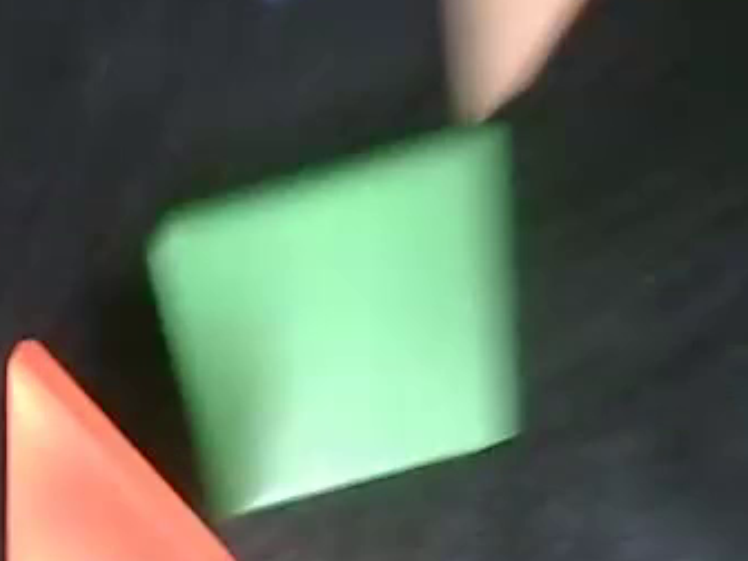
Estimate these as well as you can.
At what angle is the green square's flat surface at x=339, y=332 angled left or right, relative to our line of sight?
19° right
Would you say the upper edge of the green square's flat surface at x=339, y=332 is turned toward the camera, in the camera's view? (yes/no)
Yes
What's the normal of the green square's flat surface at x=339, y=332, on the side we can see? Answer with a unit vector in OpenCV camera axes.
x=0.34, y=0.27, z=-0.90
